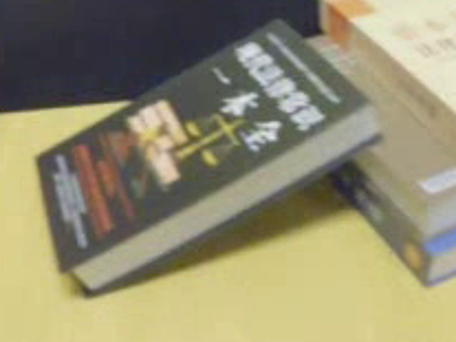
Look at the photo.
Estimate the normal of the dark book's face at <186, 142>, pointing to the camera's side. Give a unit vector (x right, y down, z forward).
(-0.40, -0.60, -0.69)
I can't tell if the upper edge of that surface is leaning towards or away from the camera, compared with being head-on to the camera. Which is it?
Away
